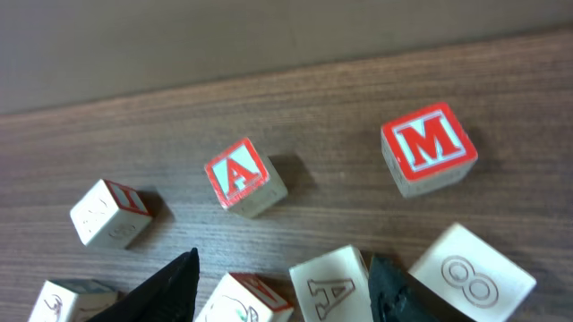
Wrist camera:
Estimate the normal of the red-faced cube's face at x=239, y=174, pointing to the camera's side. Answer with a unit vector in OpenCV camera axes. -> x=-0.31, y=-0.32, z=-0.89
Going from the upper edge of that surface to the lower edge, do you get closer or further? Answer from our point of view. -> Closer
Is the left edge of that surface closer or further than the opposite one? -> Further
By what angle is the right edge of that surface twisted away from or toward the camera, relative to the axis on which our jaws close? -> Toward the camera by 18°
